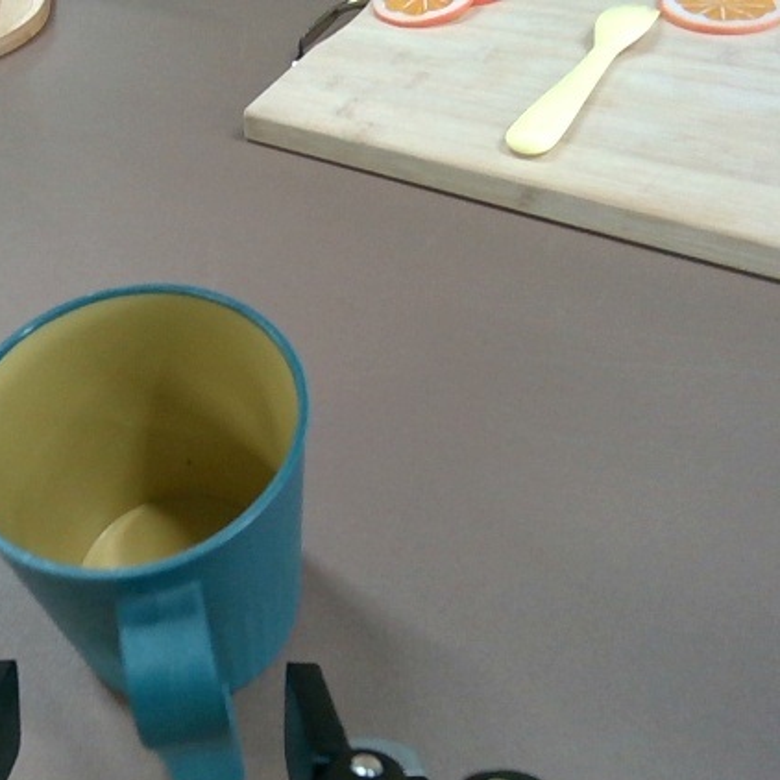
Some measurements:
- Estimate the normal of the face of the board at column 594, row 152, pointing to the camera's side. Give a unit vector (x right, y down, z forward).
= (0.08, -0.64, -0.76)
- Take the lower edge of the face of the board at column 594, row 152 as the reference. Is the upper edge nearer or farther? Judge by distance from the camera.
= Farther.
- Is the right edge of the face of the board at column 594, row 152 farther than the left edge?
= Yes.
